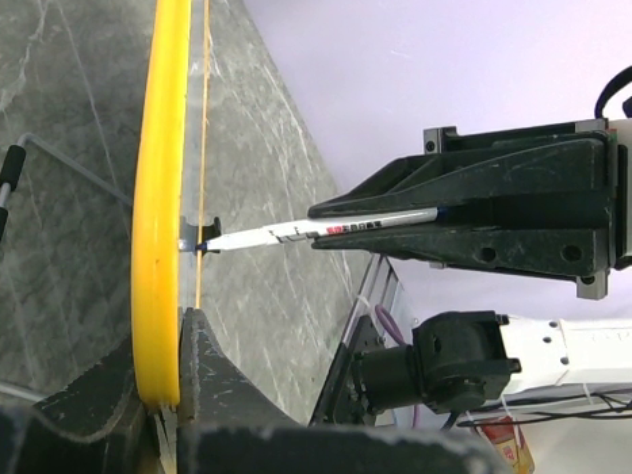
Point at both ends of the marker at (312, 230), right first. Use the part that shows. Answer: (439, 212) and (196, 245)
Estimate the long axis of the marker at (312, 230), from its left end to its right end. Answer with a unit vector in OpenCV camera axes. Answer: (0.94, -0.13, 0.31)
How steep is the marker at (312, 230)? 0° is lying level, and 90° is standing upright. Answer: 48°.
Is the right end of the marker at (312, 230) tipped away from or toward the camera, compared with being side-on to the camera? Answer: Away.
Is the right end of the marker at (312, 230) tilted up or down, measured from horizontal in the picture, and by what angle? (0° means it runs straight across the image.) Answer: 8° up.
